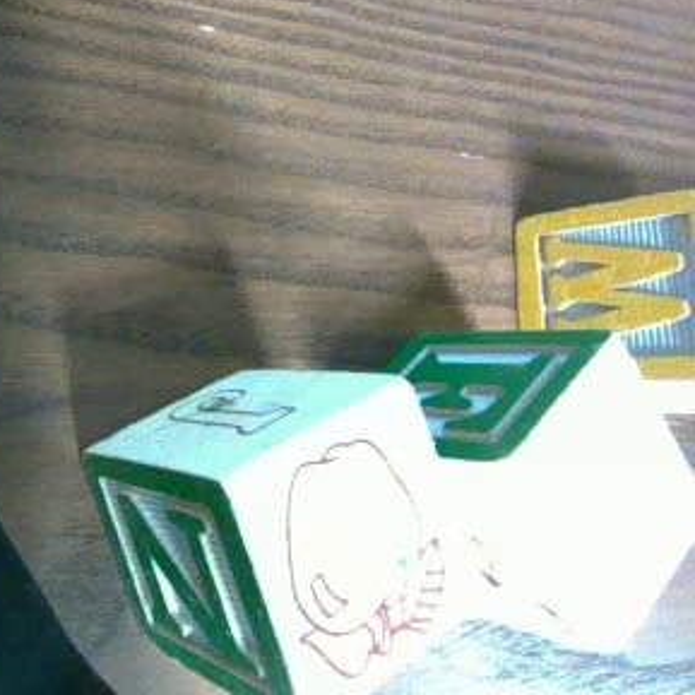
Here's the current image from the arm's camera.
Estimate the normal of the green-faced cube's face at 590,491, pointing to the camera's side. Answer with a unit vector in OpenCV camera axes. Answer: [0.74, 0.00, -0.67]
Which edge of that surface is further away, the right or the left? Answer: the right edge
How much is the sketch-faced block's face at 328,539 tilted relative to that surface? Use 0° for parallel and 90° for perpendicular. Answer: 1 degree
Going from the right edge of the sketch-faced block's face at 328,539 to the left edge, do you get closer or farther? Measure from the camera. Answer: closer
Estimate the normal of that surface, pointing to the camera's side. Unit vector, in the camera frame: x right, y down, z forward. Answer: [0.74, -0.01, -0.68]
